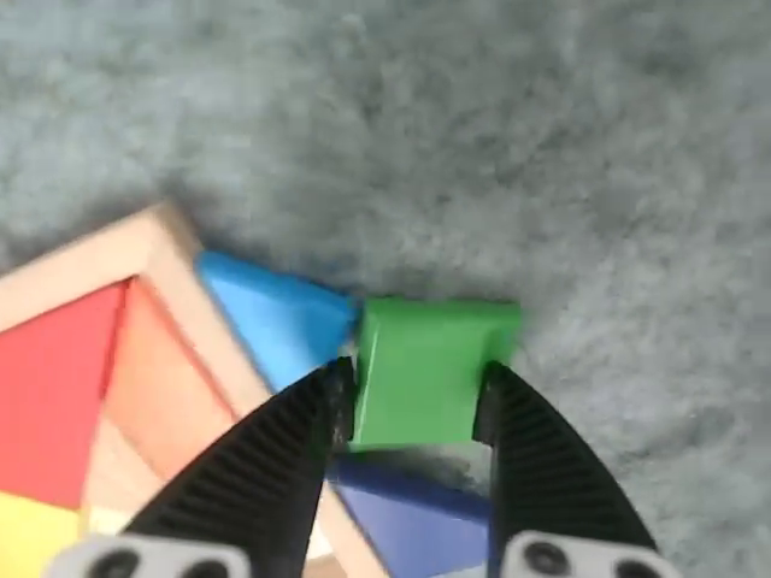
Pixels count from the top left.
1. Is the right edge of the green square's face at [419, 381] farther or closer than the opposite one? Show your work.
Normal (right, down, forward): x=0.15, y=0.46, z=-0.88
Result: Farther.
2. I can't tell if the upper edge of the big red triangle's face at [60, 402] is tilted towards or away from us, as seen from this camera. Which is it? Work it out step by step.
Normal (right, down, forward): x=0.01, y=0.45, z=-0.89
Result: Towards us.
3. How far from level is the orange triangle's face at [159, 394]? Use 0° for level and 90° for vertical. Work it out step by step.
Normal (right, down, forward): x=-0.05, y=0.44, z=-0.90
Up: x=-0.04, y=0.45, z=-0.89
Result: 1 degree.
